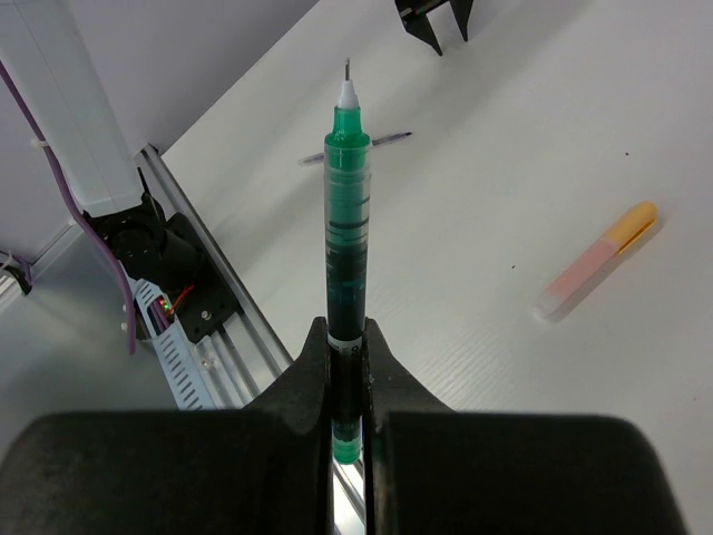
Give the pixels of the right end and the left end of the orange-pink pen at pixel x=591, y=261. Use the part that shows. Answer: x=653, y=205 and x=535, y=312
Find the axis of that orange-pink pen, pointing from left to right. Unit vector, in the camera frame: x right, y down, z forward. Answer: [0.73, -0.68, -0.05]
